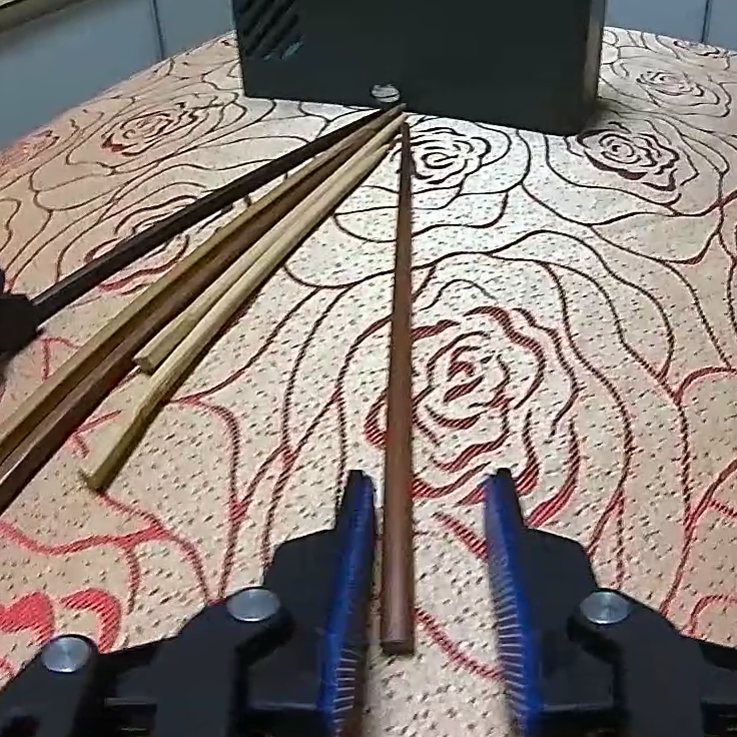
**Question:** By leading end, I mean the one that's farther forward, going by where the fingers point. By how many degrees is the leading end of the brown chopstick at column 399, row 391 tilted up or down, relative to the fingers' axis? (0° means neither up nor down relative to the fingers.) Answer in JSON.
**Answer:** {"direction": "up", "degrees": 25}

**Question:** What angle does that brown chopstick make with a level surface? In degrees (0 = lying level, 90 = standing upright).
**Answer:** 1°

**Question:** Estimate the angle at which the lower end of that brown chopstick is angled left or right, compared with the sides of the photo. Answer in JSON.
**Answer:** {"direction": "left", "degrees": 1}

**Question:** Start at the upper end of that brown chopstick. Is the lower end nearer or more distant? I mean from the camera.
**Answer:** Nearer

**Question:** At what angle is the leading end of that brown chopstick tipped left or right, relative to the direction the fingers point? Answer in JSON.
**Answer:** {"direction": "left", "degrees": 1}

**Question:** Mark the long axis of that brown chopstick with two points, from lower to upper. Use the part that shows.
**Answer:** column 396, row 654 and column 406, row 127

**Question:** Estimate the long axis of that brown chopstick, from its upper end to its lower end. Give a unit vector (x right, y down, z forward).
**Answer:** (-0.05, 0.68, -0.73)

